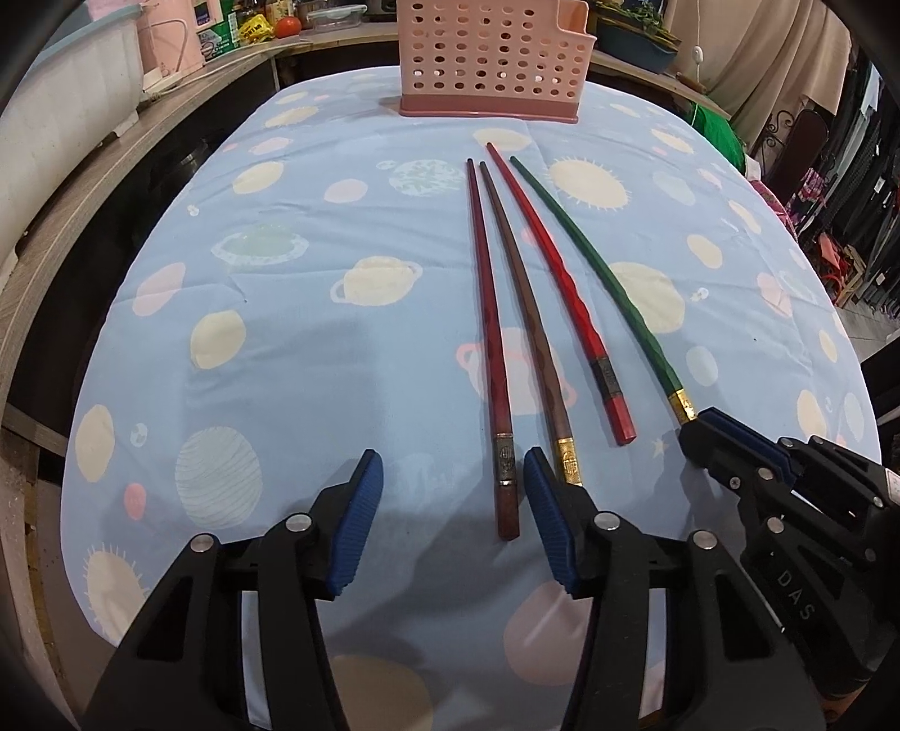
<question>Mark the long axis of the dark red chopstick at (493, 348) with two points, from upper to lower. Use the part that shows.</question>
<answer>(469, 158) and (508, 540)</answer>
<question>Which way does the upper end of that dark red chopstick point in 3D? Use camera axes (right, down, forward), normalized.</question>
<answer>[-0.03, -0.89, 0.46]</answer>
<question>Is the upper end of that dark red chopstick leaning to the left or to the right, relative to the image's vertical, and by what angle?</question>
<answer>To the left by 6 degrees</answer>
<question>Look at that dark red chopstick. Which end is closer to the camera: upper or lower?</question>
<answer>The lower end</answer>
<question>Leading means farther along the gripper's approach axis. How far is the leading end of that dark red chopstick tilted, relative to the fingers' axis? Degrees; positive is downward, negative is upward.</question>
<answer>-47</answer>
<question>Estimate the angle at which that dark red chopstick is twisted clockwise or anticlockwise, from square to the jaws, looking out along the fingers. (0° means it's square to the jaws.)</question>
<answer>Anticlockwise by 2 degrees</answer>
